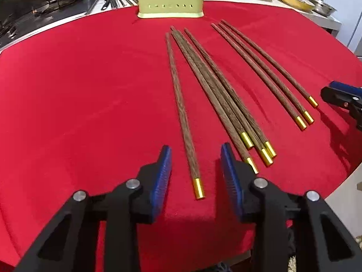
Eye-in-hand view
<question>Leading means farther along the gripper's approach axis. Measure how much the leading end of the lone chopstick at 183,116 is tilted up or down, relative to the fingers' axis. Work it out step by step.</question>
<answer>Ends: upper 167,33; lower 201,199
Axis, lower to upper (right, down, forward): x=-0.16, y=-0.84, z=0.52
Fingers: x=0.06, y=-0.42, z=0.91
Result: 34° up</answer>
